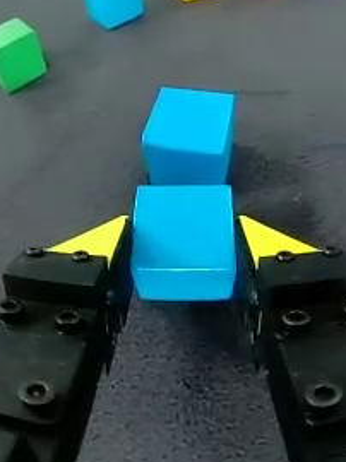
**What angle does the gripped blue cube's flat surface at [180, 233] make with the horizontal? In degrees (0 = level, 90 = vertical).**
4°

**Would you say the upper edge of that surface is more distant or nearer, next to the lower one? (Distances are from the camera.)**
More distant

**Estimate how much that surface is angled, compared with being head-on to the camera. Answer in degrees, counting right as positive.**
-3

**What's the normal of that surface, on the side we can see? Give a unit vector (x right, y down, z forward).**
[-0.05, -0.50, -0.86]

